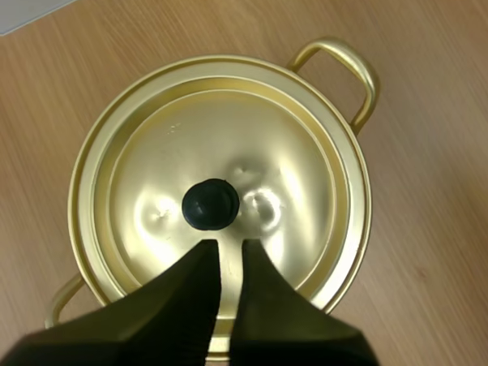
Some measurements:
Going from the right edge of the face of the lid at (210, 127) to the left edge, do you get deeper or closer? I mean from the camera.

Deeper.

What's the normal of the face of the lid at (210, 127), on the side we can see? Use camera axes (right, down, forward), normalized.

[-0.15, -0.07, -0.99]

